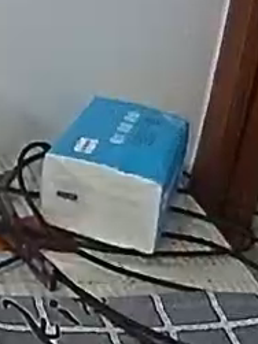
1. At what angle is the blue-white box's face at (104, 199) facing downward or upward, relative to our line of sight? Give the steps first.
Normal (right, down, forward): x=-0.17, y=0.30, z=-0.94
Result: down by 20°
